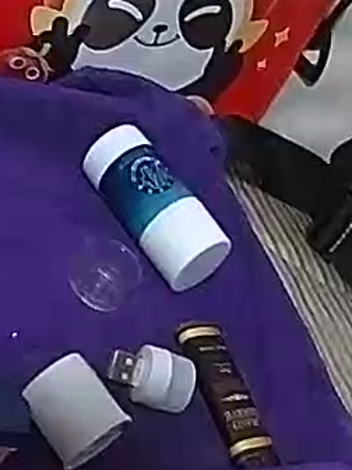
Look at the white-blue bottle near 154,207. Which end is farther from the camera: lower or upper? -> The upper end.
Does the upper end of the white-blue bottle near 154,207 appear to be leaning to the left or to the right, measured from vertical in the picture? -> To the left.
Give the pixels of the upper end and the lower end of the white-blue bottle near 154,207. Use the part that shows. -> 98,138 and 208,277
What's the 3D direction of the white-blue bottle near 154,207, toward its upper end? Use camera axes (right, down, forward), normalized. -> x=-0.58, y=-0.74, z=0.34
